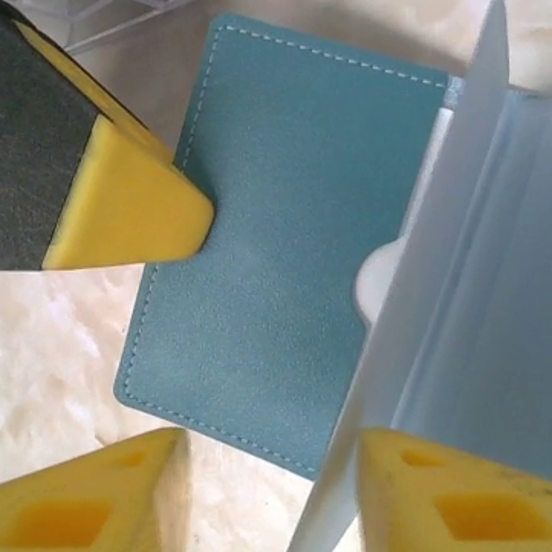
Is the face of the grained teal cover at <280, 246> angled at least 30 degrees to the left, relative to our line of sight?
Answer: no
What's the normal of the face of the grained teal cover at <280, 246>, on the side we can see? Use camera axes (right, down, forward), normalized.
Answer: x=-0.31, y=0.03, z=-0.95
